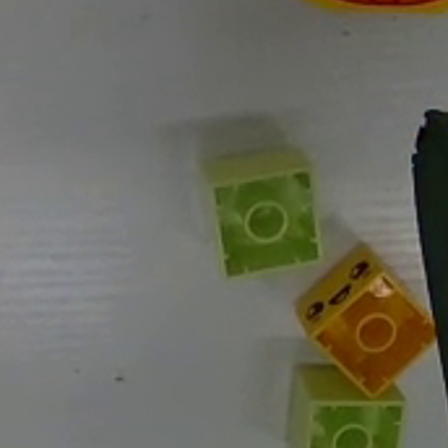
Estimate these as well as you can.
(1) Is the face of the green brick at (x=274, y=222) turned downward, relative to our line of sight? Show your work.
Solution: Normal (right, down, forward): x=0.15, y=0.33, z=-0.93
Result: yes
